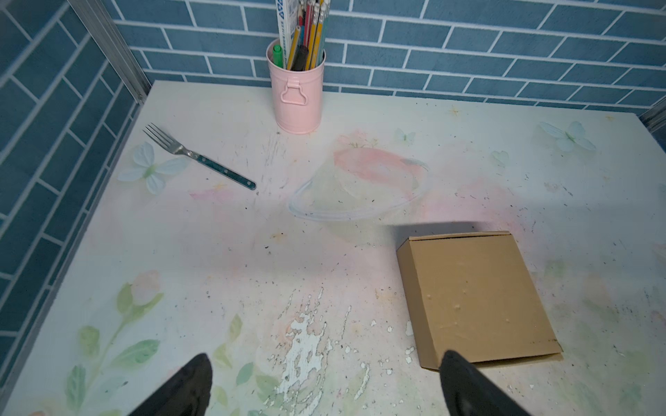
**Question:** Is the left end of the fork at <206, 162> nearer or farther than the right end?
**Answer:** Farther.

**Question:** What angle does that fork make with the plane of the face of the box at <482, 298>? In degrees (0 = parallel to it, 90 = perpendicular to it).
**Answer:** 1°.

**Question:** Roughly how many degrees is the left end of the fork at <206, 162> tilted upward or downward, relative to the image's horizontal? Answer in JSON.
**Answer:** {"direction": "up", "degrees": 26}

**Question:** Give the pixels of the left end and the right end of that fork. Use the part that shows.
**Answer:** <143, 130> and <256, 186>

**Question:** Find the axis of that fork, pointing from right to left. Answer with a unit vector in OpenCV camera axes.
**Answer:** (-0.89, -0.41, 0.18)

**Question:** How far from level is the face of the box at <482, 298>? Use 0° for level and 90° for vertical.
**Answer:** 0°.

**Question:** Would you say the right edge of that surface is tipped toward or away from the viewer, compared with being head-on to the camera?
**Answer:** Away.

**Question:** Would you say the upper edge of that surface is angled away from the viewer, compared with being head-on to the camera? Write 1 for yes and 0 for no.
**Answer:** 1

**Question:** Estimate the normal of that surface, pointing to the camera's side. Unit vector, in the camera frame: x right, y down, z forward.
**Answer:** (0.09, -0.51, -0.86)

